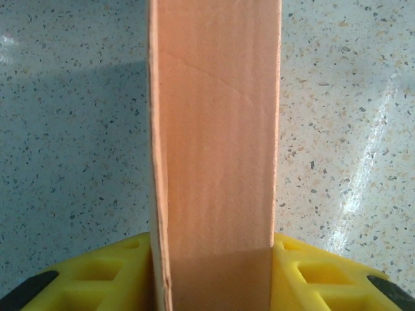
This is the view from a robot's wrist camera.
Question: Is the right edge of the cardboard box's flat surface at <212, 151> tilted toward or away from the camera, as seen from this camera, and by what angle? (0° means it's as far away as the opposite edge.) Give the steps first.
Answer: Normal (right, down, forward): [0.12, 0.07, -0.99]
Result: Away from the camera by 8 degrees

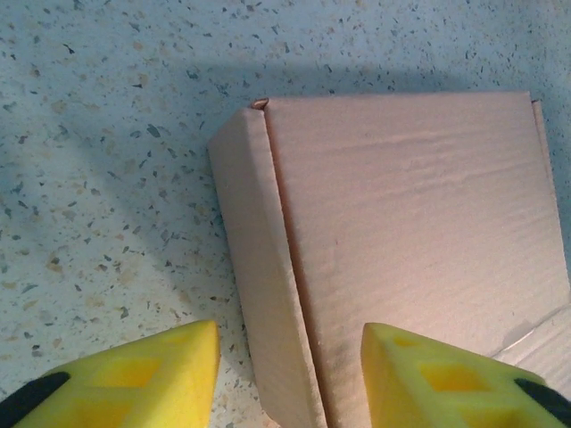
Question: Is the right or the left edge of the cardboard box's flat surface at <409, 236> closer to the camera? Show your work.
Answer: Normal (right, down, forward): [0.46, -0.09, -0.88]
Result: The left edge

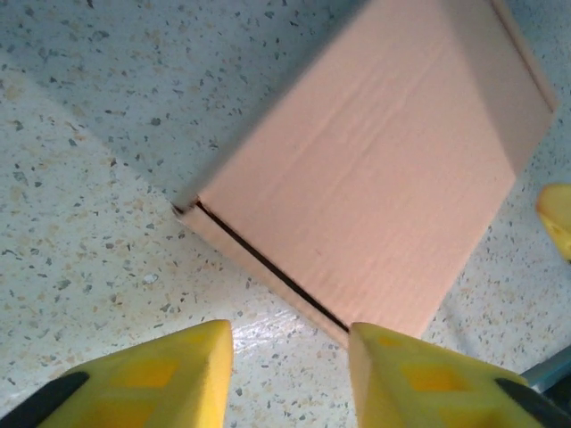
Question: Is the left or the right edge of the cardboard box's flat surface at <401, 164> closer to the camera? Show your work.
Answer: Normal (right, down, forward): [0.39, 0.05, -0.92]
Result: The left edge

